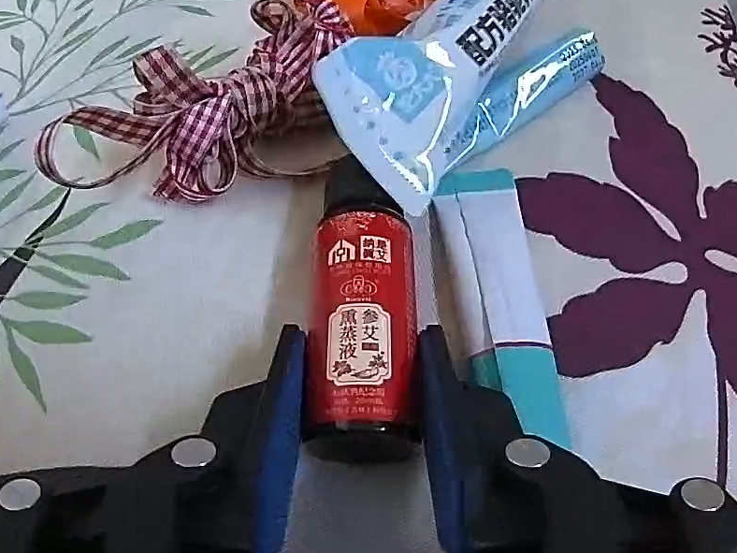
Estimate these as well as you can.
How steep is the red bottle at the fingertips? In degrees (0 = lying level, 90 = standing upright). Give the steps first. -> Ends: upper (362,156); lower (360,462)
Axis, lower to upper (right, down, forward): (0.00, -0.86, 0.51)
Up: (0.00, -0.53, -0.85)
Result: 1°
